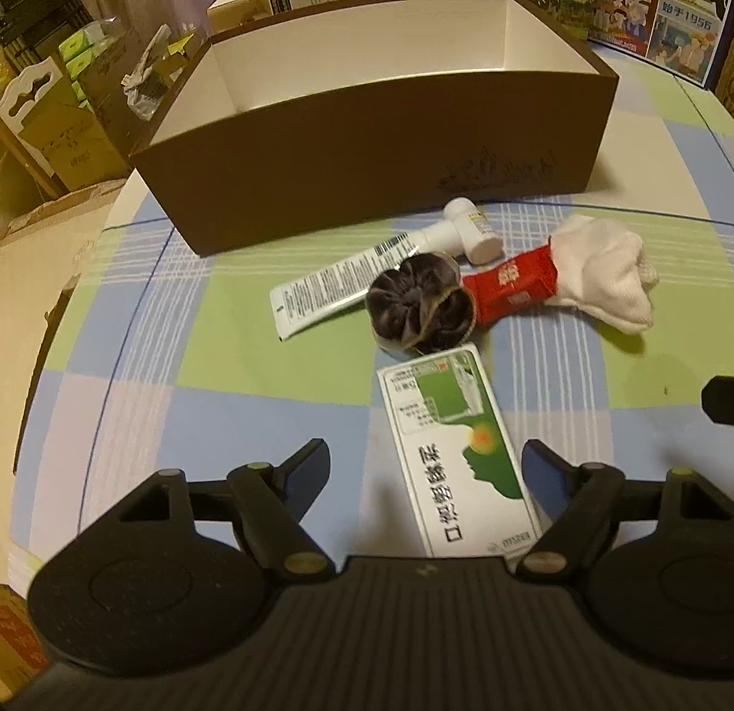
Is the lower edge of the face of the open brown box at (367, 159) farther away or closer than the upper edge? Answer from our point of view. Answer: Farther away
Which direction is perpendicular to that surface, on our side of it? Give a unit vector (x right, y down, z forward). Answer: x=0.10, y=0.90, z=-0.43
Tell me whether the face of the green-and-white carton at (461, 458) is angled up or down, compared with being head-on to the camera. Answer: Up
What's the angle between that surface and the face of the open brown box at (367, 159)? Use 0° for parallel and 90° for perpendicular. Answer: 88°
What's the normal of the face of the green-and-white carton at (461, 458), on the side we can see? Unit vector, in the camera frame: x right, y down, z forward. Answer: x=-0.17, y=-0.44, z=-0.88
